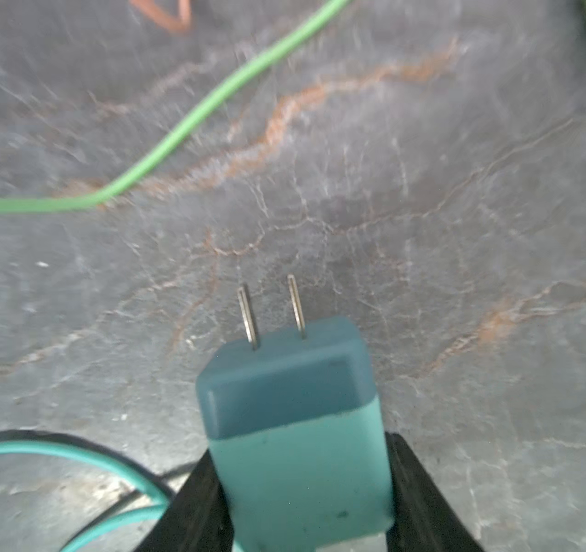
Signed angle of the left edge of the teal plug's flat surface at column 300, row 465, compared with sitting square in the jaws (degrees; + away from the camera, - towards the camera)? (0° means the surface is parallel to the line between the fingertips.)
-2
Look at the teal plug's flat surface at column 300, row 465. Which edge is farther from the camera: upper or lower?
Lower
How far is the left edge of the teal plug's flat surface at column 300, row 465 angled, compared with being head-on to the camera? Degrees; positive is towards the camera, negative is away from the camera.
2
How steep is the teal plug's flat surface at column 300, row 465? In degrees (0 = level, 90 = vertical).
7 degrees
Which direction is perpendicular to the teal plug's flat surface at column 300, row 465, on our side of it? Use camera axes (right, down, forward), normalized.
[-0.01, 0.11, -0.99]
